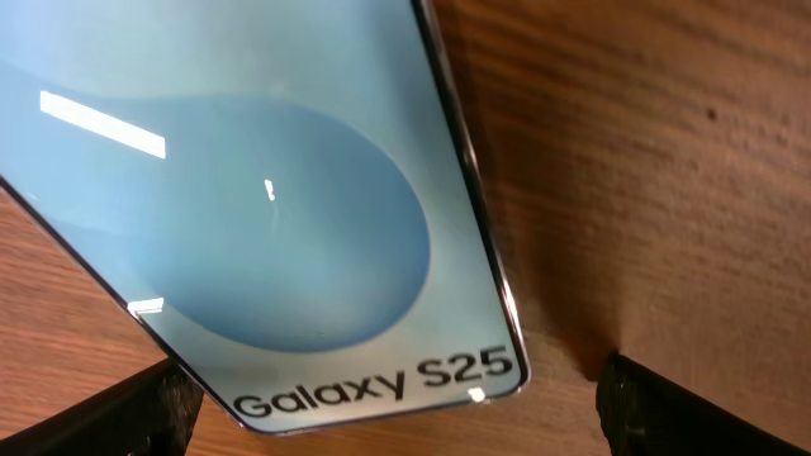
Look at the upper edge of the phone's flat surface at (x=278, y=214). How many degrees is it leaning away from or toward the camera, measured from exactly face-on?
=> Toward by 32 degrees
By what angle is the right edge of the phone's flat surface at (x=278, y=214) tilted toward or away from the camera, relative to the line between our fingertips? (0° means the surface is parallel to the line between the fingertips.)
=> Away by 2 degrees
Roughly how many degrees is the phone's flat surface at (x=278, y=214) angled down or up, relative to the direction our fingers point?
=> Down by 7 degrees
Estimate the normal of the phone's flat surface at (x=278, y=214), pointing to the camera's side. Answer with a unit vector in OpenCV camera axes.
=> [0.03, 0.54, -0.84]
